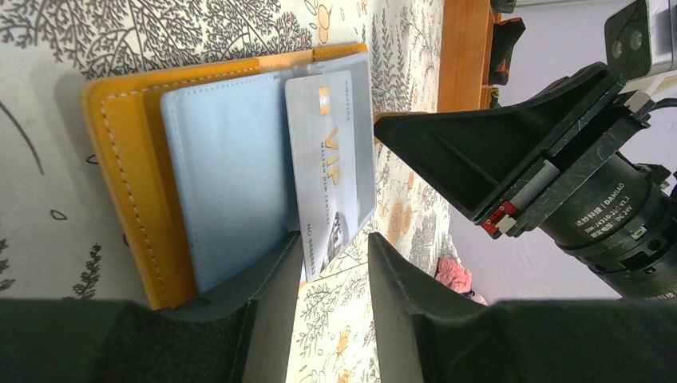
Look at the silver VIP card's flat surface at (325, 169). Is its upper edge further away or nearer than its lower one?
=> nearer
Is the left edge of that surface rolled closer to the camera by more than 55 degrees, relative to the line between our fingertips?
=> yes
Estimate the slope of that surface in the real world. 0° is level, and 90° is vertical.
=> 0 degrees
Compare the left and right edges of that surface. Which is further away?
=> right
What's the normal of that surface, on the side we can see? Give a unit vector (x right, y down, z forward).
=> x=0.89, y=0.12, z=-0.43
